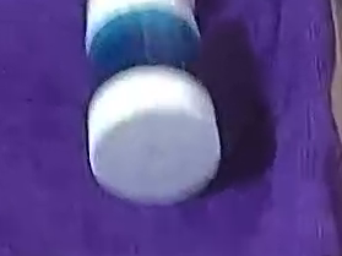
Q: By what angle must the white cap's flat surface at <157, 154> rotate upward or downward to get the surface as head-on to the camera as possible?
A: turn it up by 40°
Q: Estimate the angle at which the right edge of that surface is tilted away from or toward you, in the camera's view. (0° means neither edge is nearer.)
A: away by 5°
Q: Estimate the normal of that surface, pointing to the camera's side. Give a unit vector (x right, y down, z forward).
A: [0.08, 0.61, -0.79]
